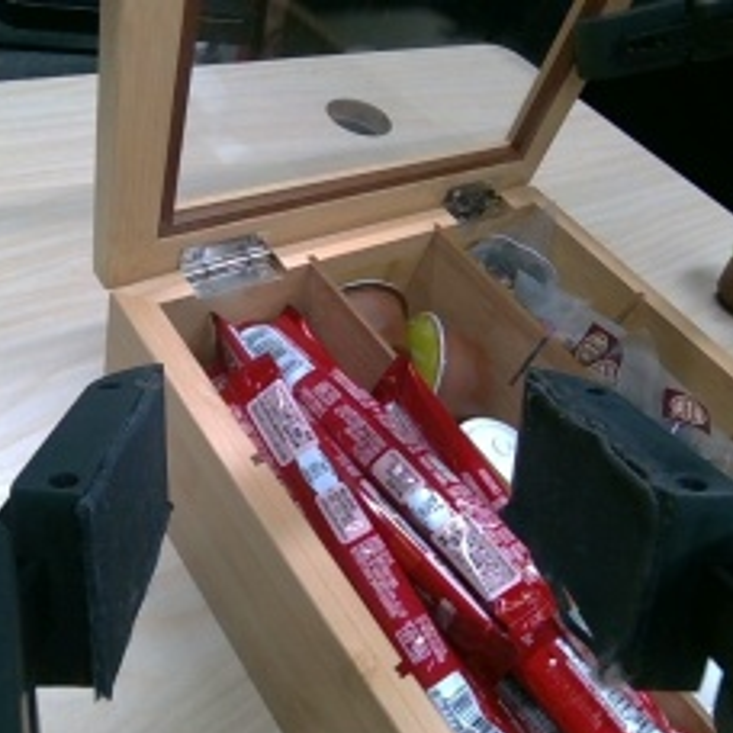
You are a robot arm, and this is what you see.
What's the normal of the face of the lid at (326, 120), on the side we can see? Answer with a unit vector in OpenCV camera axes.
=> (0.67, 0.45, -0.59)
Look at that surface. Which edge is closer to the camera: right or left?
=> left
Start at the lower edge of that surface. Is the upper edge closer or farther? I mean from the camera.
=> closer
